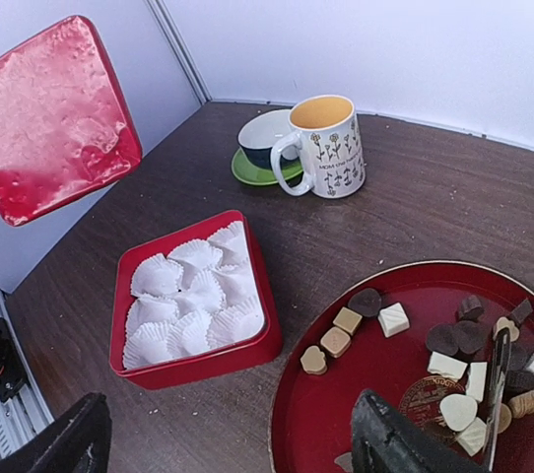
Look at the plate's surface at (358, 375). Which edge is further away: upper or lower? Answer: the upper edge
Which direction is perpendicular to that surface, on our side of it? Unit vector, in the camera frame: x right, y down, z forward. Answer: x=-0.27, y=-0.62, z=-0.73
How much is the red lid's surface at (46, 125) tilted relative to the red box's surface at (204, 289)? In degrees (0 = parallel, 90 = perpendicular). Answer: 62 deg
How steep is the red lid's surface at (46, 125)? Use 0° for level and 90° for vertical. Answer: 67 deg
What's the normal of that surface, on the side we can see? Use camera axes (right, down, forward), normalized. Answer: x=0.22, y=0.32, z=-0.92
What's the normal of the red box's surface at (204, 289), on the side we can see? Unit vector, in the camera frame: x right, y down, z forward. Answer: x=-0.25, y=-0.58, z=-0.77
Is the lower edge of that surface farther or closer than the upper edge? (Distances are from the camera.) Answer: closer
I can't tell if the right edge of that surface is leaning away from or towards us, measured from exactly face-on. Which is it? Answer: towards us
